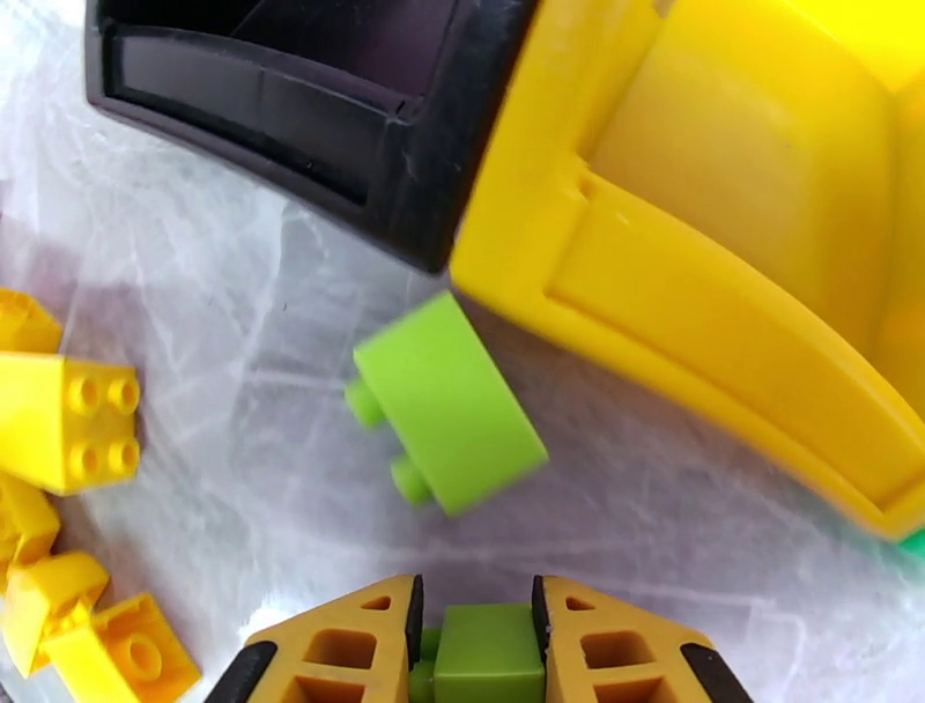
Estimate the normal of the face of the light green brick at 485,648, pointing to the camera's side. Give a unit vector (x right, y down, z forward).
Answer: (-0.02, -1.00, 0.02)
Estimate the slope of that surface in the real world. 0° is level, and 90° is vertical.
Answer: 88 degrees
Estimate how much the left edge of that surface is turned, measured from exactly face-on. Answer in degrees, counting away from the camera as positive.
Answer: 2
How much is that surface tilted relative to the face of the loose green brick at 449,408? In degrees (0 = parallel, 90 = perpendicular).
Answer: 89 degrees
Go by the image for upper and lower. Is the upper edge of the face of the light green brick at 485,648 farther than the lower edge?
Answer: Yes
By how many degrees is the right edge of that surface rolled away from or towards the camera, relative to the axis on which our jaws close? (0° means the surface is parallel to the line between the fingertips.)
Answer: 1 degree towards
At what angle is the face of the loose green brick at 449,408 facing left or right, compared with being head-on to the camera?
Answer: 6 degrees left
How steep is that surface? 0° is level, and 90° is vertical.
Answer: 2 degrees
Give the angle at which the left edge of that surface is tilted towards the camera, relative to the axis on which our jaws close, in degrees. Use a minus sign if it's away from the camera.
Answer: -3
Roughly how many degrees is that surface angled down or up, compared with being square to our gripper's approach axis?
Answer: 29 degrees up
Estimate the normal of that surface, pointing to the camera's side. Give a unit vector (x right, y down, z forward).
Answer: (-0.07, -0.04, -1.00)
